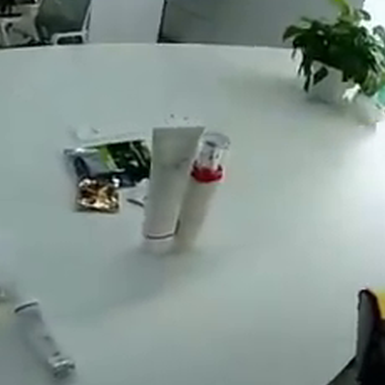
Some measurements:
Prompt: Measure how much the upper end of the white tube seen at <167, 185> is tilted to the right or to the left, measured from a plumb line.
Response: 1° to the left.

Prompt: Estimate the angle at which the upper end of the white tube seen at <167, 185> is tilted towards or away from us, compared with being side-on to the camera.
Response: 36° towards us.

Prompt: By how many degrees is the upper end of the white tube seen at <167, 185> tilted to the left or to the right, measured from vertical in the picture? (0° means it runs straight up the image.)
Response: 11° to the right.

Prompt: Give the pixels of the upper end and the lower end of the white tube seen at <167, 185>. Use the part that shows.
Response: <179, 122> and <155, 249>

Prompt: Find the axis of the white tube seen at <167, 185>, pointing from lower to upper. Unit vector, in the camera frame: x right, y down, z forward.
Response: [0.19, -0.79, -0.58]

